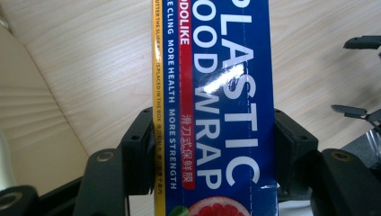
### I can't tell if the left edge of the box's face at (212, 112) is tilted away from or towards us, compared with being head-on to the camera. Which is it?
Towards us

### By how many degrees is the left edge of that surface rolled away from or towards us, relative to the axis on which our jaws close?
Towards us by 4 degrees

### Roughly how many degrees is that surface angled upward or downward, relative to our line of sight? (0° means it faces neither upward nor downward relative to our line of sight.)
Upward by 5 degrees

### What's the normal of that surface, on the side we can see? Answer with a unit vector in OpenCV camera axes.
(0.08, -0.10, -0.99)

